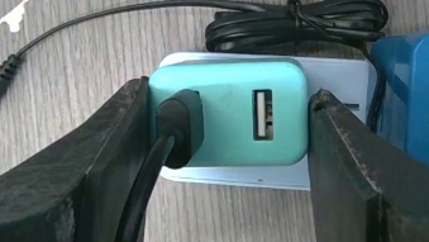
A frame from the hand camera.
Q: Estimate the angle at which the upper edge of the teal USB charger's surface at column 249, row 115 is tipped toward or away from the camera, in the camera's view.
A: Toward by 5°
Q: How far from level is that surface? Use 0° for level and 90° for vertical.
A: 2°
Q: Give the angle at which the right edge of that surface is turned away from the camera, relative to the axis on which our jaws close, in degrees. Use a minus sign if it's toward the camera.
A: -3
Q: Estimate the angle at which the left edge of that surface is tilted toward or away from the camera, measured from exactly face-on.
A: Away by 2°
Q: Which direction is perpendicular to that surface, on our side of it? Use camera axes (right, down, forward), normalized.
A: x=-0.10, y=0.10, z=-0.99
